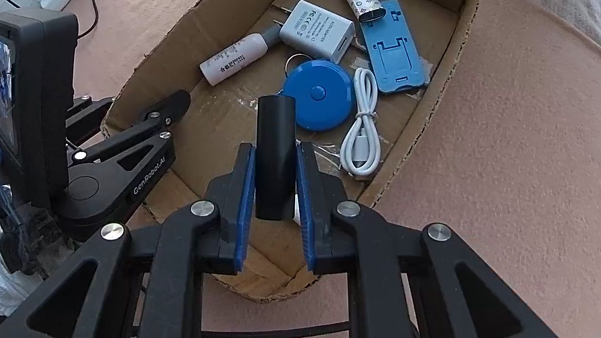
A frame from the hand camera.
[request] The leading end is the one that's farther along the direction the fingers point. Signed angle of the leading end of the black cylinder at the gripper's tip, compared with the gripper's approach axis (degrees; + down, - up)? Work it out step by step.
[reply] Ends: upper (276, 95); lower (275, 220)
Axis, lower to upper (right, down, forward): (0.00, -1.00, -0.01)
Fingers: (-0.08, -0.54, 0.84)
Result: -58
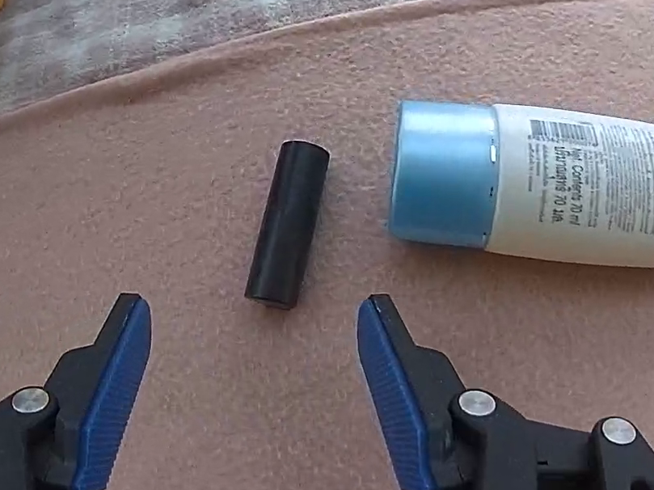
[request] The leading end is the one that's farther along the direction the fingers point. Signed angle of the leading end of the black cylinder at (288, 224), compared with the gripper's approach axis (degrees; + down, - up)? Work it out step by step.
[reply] Ends: upper (307, 141); lower (269, 307)
Axis, lower to upper (right, down, forward): (0.20, -0.96, 0.20)
Fingers: (-0.14, -0.39, 0.91)
Result: -57
